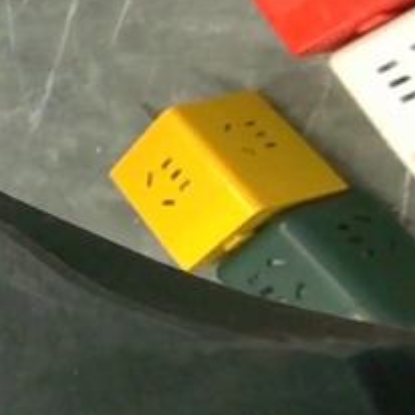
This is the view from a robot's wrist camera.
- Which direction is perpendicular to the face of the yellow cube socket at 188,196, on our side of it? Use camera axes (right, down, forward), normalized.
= x=-0.64, y=0.21, z=-0.74
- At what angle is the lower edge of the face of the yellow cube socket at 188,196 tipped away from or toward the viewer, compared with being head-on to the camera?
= Away by 15°.
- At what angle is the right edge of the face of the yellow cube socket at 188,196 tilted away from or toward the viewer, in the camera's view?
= Toward by 41°.
